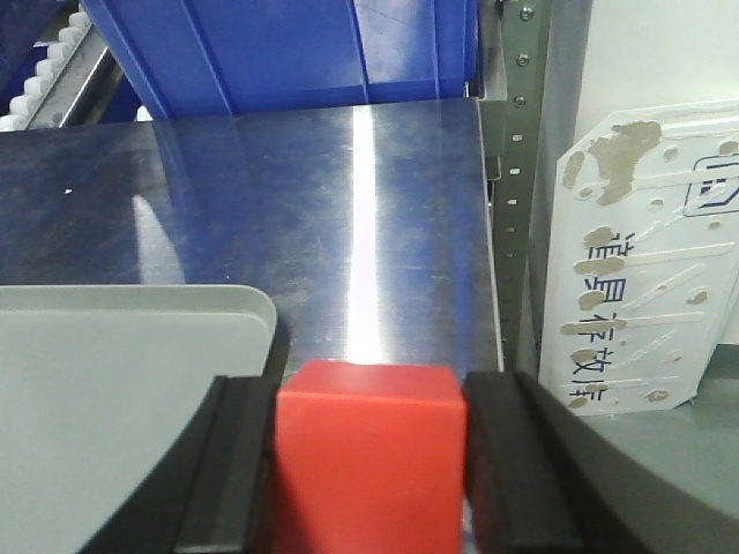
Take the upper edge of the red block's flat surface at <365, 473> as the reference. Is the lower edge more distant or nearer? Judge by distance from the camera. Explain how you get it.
Normal (right, down, forward): (-0.05, 0.14, -0.99)
Result: more distant
